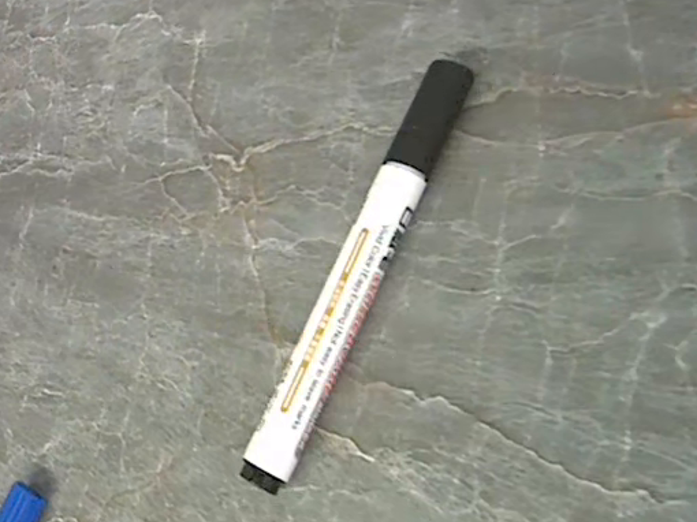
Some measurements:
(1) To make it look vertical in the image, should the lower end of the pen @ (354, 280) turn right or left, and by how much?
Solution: Turn it right by 25°.
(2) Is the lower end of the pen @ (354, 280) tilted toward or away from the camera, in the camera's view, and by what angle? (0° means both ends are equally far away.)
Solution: Toward by 9°.
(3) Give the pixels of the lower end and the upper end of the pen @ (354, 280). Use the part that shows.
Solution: (257, 486) and (456, 61)
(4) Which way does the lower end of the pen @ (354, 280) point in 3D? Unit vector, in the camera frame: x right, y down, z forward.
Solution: [-0.41, 0.90, -0.16]
